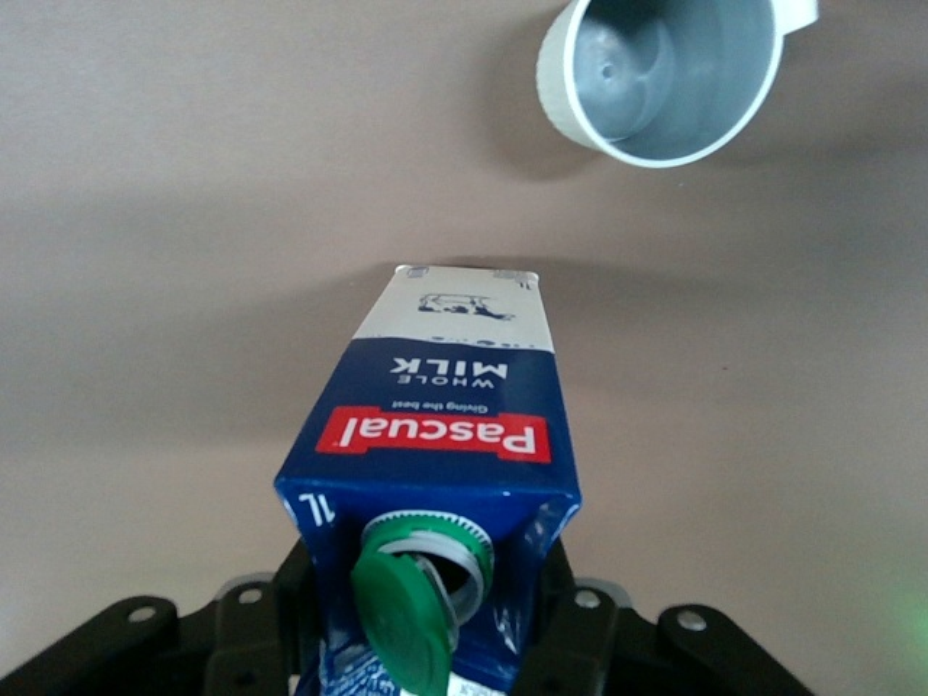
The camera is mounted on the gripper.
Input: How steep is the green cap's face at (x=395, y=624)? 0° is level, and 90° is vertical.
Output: 37 degrees.
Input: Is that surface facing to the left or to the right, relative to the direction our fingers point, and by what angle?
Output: 35 degrees left.
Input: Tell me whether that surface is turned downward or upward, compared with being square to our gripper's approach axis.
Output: Down.
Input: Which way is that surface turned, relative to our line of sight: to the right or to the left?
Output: Left.
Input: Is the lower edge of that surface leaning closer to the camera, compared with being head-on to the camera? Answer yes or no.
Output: No.
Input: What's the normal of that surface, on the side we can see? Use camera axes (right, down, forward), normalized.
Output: [-0.57, 0.24, -0.79]
